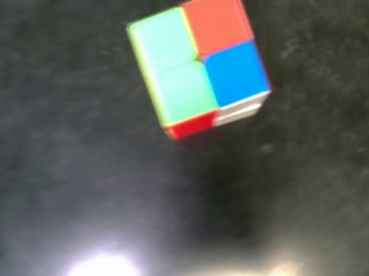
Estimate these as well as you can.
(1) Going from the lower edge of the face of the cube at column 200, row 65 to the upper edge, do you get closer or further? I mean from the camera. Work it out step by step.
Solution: Normal (right, down, forward): [-0.06, -0.13, -0.99]
Result: further
